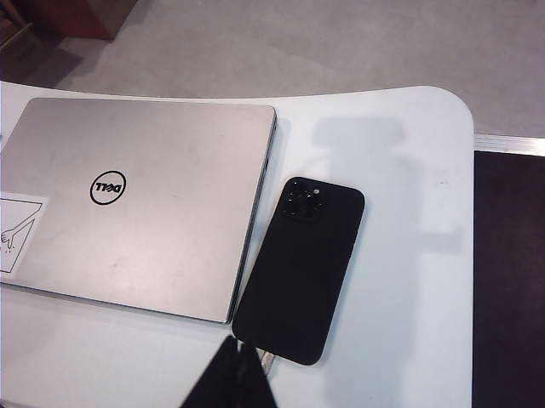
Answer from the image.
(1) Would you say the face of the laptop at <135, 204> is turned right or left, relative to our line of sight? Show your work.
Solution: Normal (right, down, forward): x=-0.20, y=-0.41, z=-0.89
Result: left
